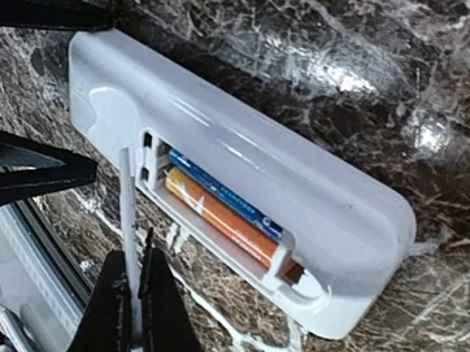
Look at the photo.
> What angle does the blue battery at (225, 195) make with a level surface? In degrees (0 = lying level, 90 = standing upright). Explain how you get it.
Ends: left (169, 153); right (282, 237)
Axis, right to left (right, down, forward): (-0.72, -0.51, 0.46)
Up: (-0.65, 0.40, -0.65)
Result: 2°
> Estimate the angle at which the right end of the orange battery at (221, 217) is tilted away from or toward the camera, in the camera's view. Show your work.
Ends: right (276, 258); left (166, 174)
Axis, left to right (right, down, forward): (0.71, 0.48, -0.51)
Result: Toward the camera by 29°
